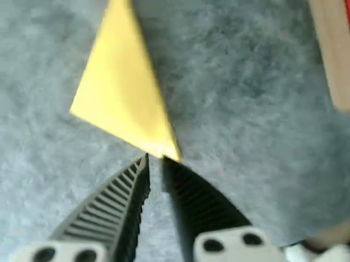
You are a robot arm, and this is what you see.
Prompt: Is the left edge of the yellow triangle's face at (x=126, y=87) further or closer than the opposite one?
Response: Further.

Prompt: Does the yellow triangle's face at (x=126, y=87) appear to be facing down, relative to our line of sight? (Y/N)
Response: Y

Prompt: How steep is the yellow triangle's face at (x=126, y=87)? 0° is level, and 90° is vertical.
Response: 1 degree.

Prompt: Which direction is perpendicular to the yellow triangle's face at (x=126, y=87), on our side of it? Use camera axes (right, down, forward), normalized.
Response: [-0.07, 0.42, -0.91]

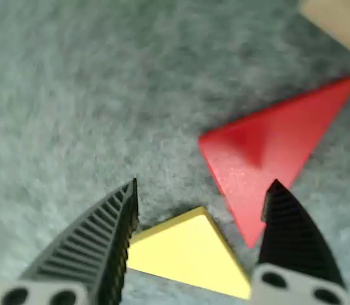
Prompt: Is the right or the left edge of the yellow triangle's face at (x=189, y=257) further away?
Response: The left edge.

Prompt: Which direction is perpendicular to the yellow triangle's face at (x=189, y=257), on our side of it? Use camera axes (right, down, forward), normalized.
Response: [-0.17, 0.35, -0.92]

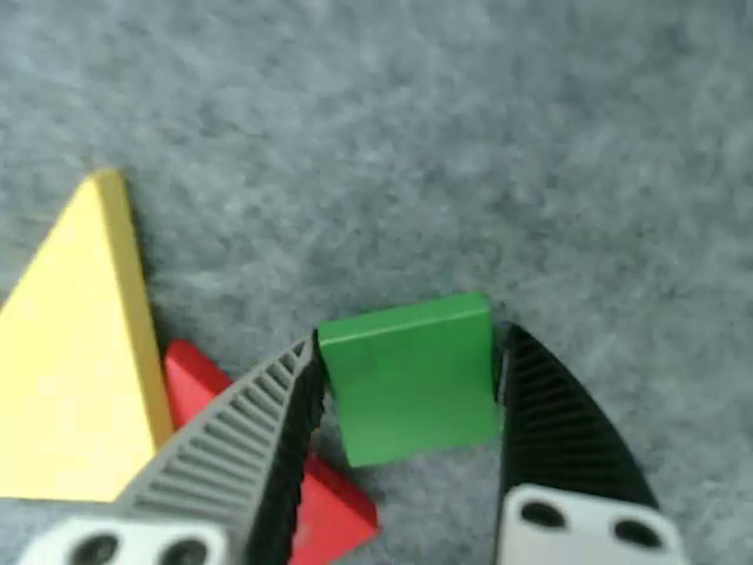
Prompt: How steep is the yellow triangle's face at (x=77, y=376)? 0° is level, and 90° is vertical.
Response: 8 degrees.

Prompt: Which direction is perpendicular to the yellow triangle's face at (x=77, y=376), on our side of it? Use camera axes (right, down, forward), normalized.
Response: [0.00, 0.30, -0.95]

